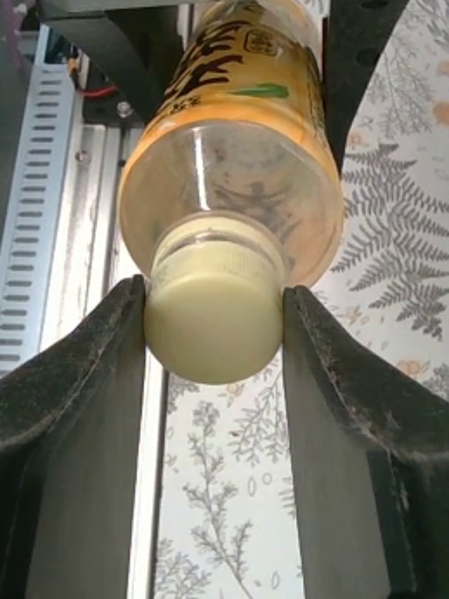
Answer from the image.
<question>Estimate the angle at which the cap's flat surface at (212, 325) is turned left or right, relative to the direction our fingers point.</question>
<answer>2 degrees right</answer>
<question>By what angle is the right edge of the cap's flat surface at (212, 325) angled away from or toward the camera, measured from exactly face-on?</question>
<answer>0 degrees</answer>
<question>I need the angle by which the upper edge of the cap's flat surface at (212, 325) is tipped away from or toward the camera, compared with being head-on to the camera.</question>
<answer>33 degrees toward</answer>
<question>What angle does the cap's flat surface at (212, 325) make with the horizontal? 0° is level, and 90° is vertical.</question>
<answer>48 degrees</answer>
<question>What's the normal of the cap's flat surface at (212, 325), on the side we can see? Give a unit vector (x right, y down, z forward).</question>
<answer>x=0.02, y=0.52, z=-0.86</answer>
